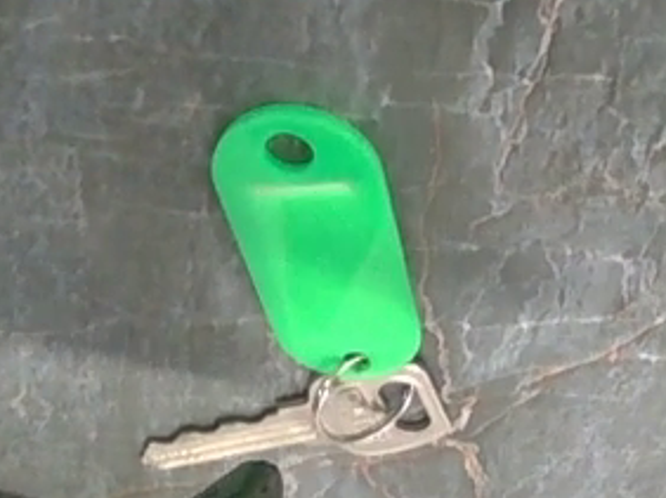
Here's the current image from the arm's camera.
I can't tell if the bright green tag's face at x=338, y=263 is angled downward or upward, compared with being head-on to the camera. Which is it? Downward.
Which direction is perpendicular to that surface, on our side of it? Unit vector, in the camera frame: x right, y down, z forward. [-0.03, 0.67, -0.74]
